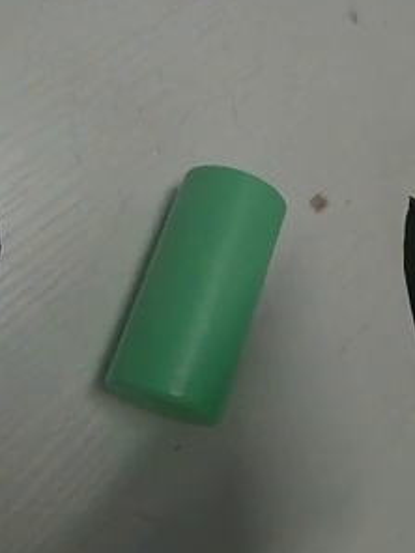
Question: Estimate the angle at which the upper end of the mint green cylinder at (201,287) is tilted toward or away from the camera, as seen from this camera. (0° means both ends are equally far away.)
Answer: 15 deg away from the camera

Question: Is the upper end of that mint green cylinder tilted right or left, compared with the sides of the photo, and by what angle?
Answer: 18 deg right

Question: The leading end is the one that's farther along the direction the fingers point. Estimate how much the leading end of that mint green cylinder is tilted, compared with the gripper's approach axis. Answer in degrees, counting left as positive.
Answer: -17

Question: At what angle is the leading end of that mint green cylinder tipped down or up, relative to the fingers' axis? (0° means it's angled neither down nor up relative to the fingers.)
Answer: 11 deg up

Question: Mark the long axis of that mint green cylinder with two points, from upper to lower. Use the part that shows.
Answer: (239,169) and (159,413)

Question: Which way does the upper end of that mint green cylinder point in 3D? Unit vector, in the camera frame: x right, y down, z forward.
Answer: x=0.30, y=-0.91, z=0.27

